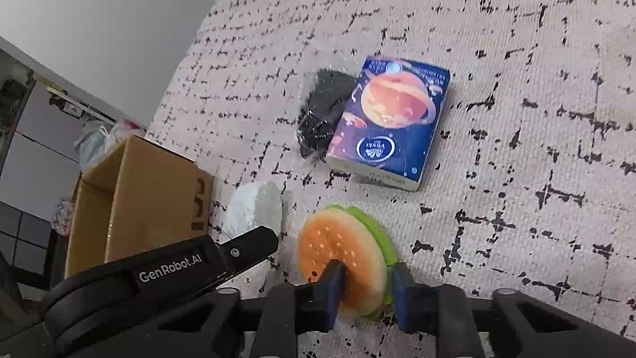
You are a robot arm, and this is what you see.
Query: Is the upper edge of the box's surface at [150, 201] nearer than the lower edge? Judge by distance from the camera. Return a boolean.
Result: false
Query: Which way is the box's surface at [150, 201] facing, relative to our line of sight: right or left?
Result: right
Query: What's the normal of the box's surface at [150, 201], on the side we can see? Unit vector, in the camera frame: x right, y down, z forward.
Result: x=0.79, y=-0.26, z=-0.55
